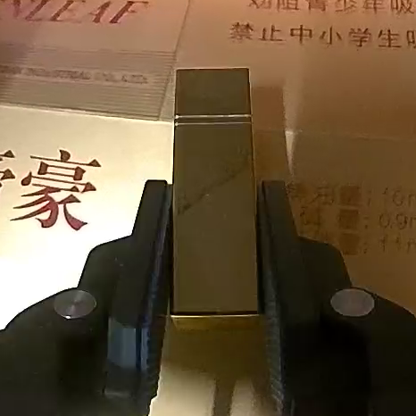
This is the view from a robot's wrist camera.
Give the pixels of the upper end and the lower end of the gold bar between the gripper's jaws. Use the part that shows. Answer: (214, 68) and (213, 314)
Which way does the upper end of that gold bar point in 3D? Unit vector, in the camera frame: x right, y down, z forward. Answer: (0.01, -0.93, 0.36)
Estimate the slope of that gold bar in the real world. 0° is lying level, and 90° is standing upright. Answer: 0 deg
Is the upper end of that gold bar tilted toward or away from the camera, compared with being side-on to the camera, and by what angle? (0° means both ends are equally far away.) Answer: 24 deg away
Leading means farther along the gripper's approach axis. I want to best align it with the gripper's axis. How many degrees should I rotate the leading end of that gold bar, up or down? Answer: turn it 38 deg down
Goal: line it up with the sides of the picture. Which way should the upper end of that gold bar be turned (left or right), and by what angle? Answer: 0 deg
